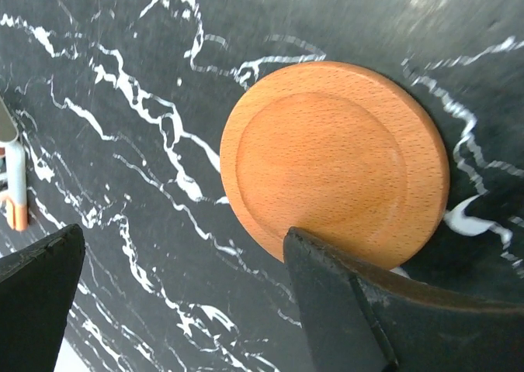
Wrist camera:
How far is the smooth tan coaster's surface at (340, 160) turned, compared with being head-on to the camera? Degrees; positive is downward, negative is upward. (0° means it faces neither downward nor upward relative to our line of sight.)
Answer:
14
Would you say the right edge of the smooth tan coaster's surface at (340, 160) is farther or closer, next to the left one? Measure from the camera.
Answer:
closer
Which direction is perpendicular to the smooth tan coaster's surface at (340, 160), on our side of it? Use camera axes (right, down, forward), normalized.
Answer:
[-0.49, 0.30, -0.82]
